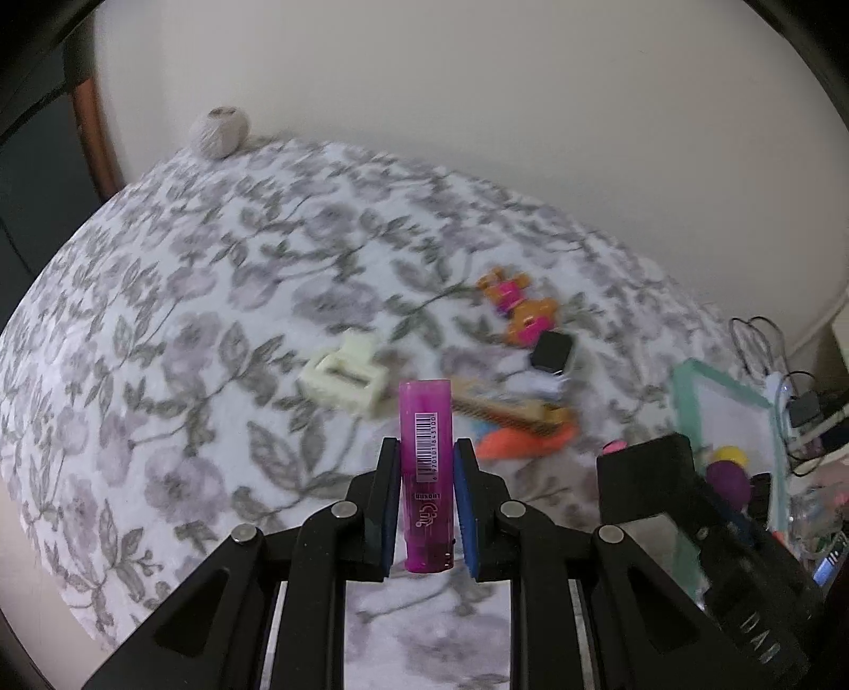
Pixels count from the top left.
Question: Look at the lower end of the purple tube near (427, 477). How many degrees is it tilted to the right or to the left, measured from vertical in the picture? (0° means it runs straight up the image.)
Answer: 1 degree to the right

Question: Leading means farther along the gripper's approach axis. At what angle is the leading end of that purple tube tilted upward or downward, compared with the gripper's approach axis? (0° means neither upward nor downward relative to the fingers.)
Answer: 68 degrees upward

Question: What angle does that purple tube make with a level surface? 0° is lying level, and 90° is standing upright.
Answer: 23 degrees

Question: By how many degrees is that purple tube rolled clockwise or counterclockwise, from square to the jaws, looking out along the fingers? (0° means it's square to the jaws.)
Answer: 2 degrees counterclockwise

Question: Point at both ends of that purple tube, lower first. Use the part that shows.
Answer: (429, 572) and (424, 380)

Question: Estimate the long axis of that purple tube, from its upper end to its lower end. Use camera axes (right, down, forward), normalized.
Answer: x=0.03, y=0.99, z=-0.17

